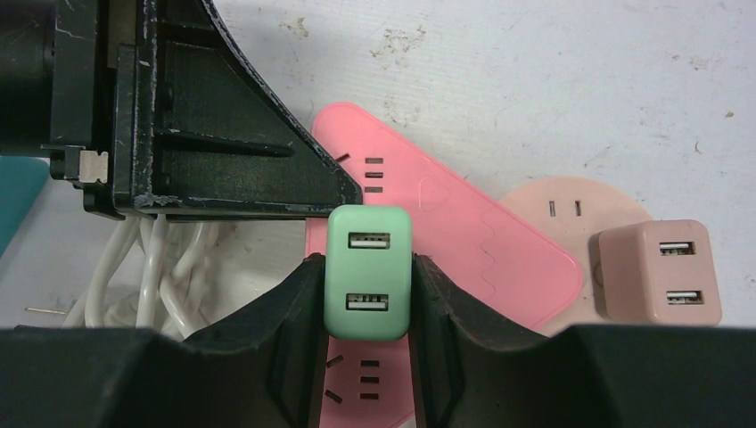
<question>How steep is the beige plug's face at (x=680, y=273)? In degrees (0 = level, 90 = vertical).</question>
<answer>6 degrees.</answer>
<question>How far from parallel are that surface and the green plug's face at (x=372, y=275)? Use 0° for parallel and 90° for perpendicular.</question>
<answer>11 degrees.</answer>
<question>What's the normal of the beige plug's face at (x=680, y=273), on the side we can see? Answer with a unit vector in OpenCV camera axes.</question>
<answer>(-0.16, -0.20, -0.97)</answer>
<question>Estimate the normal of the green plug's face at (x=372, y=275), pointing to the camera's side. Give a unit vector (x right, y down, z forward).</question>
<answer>(0.02, -0.12, -0.99)</answer>
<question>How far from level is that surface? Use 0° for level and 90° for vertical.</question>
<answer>6 degrees.</answer>
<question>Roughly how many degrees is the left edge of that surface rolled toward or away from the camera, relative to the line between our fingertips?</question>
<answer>1 degree toward the camera.</answer>
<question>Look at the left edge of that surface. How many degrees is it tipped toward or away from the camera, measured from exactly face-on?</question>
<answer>0 degrees.</answer>
